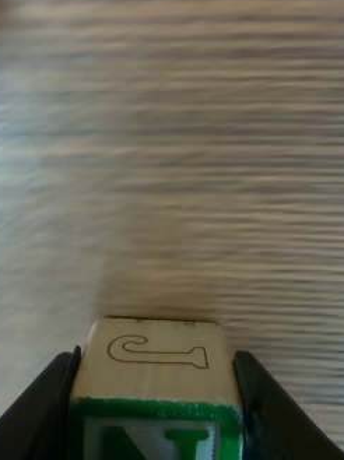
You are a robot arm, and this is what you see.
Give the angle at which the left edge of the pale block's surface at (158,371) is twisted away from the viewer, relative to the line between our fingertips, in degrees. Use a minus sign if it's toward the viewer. -2
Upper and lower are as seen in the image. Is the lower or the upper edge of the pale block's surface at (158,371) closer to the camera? Lower
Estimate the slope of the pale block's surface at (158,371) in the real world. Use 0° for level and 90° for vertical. 90°
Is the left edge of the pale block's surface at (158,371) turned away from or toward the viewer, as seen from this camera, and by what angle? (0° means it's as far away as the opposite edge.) Toward by 4°
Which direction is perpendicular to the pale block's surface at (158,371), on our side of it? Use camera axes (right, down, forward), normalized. [0.05, -0.97, -0.24]
